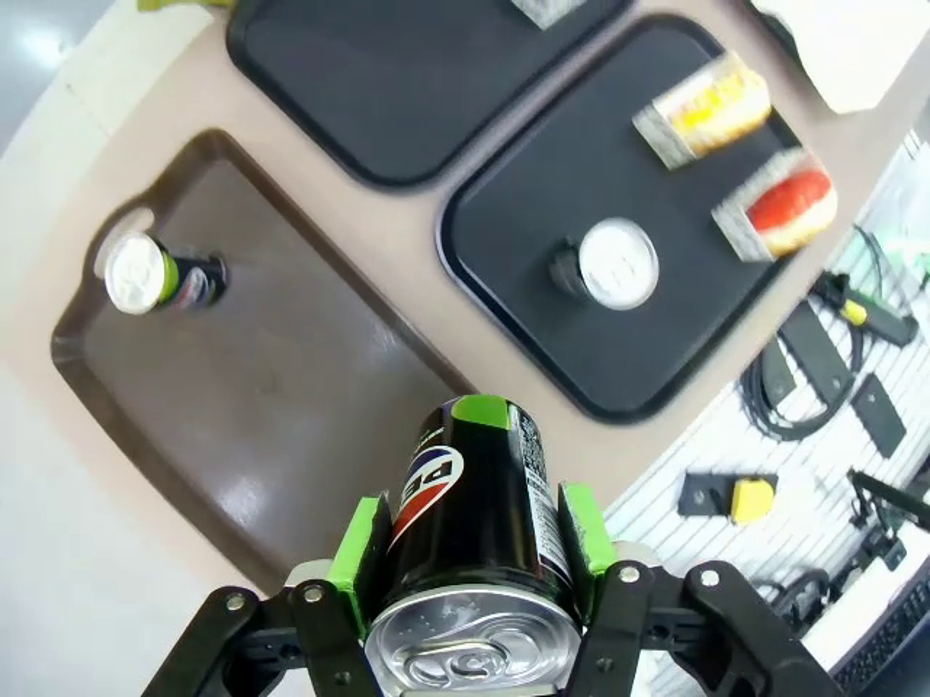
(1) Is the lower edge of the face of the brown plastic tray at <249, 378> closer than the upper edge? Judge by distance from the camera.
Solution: no
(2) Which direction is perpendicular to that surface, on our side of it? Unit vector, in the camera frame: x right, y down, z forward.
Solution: [0.03, 0.15, -0.99]
